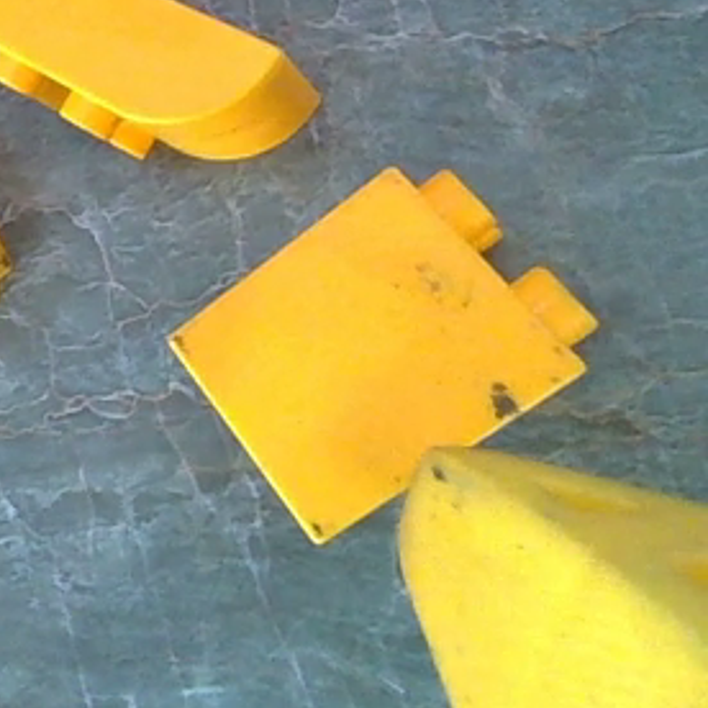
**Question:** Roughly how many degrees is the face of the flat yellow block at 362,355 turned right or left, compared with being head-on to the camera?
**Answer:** 8 degrees left.

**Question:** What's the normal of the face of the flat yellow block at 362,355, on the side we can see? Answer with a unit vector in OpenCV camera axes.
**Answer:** x=-0.15, y=0.00, z=-0.99

